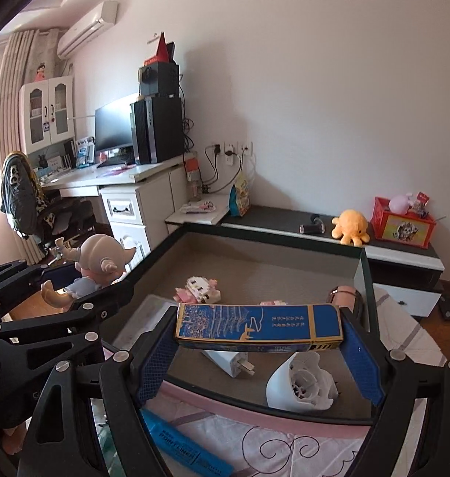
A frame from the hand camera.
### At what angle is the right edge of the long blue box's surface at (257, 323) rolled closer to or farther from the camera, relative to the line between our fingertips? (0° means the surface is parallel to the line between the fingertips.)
0 deg

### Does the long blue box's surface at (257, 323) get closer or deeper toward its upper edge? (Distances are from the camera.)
deeper

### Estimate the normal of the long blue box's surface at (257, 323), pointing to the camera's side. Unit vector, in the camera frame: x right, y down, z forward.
x=-0.10, y=-0.73, z=-0.68

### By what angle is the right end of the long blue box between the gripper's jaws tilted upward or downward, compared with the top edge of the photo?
1 deg up

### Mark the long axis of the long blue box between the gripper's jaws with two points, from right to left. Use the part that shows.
(343, 324) and (174, 326)

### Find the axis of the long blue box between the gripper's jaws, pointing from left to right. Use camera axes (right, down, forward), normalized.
x=0.99, y=-0.01, z=-0.14

